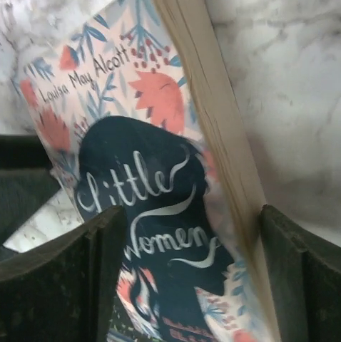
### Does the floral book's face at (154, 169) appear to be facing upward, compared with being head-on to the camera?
No.

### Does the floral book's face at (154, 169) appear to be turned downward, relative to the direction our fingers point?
No.

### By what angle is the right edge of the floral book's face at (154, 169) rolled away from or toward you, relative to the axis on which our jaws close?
Toward by 30°.

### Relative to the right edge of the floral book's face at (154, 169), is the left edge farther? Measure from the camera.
Yes.

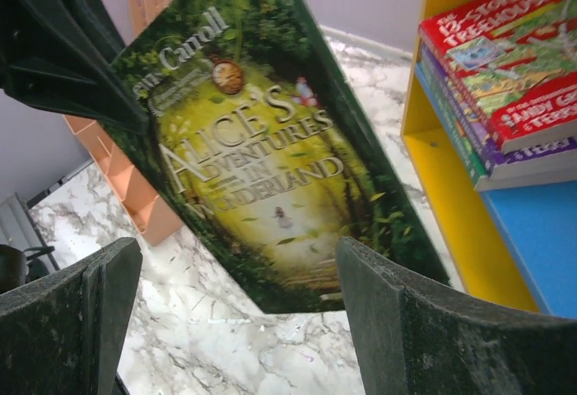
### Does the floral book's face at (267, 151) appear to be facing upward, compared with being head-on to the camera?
No.

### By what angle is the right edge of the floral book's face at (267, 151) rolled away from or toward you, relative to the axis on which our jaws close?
Toward by 23°.

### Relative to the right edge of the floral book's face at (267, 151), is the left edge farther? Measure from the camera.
Yes.

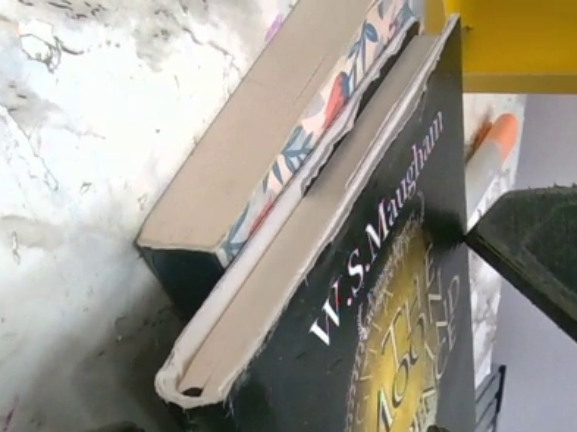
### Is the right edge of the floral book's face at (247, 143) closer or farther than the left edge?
Closer.

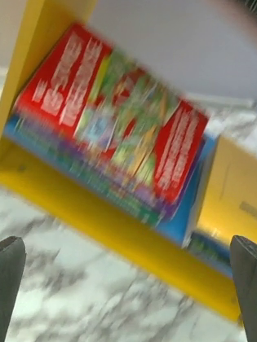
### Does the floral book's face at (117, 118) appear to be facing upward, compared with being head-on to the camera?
Yes.

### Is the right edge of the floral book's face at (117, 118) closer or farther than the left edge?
Farther.

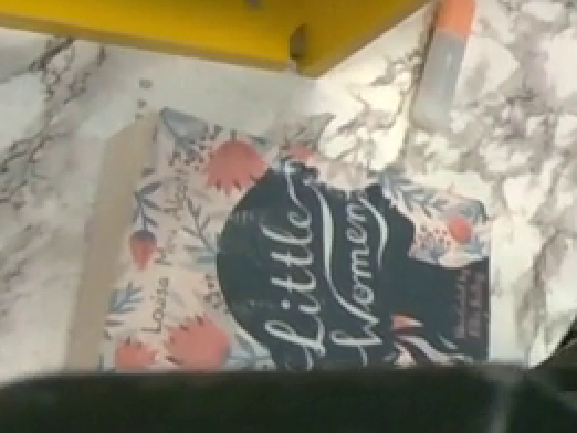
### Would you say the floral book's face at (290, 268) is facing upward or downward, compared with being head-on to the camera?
Up.

